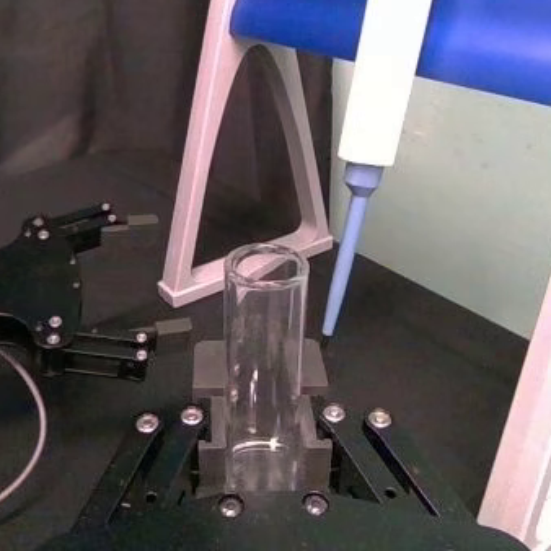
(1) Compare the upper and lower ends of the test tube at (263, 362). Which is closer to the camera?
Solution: Upper
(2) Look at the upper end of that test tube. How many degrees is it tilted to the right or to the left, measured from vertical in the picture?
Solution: Right by 1 deg
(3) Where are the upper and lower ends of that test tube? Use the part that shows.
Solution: (266, 243) and (260, 494)
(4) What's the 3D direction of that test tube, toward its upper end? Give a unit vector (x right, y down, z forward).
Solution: [0.03, -0.95, -0.31]
